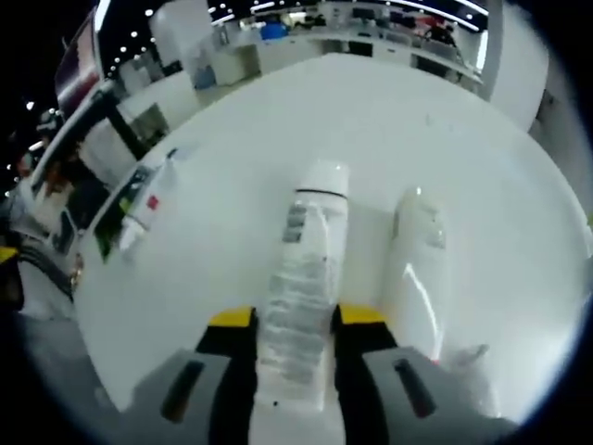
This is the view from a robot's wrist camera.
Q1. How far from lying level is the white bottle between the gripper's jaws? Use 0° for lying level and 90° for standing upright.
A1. 8°

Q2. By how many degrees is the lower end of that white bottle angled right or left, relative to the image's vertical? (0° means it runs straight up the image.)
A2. left by 11°

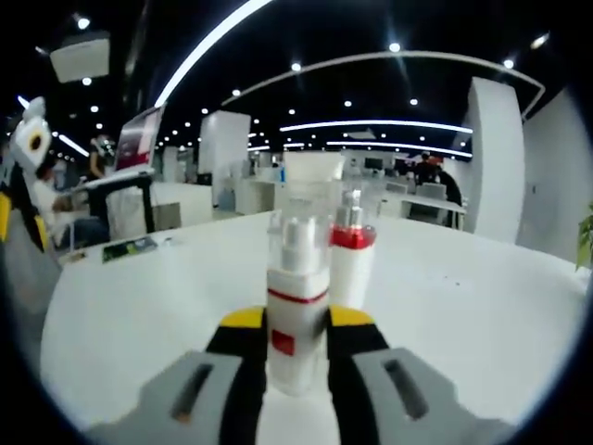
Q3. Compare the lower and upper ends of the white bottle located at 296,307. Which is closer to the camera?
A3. the upper end

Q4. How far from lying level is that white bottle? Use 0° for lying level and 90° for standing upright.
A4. 81°

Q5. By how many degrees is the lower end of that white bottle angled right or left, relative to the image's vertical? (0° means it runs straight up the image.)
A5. left by 4°

